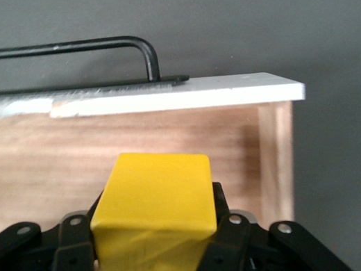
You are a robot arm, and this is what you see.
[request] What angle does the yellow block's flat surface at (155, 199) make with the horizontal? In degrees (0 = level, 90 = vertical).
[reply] 79 degrees
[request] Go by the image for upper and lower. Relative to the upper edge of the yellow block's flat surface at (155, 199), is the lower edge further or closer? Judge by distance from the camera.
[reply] closer
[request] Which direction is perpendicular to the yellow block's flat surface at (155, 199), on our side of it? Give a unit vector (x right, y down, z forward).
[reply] x=0.03, y=-0.87, z=-0.49
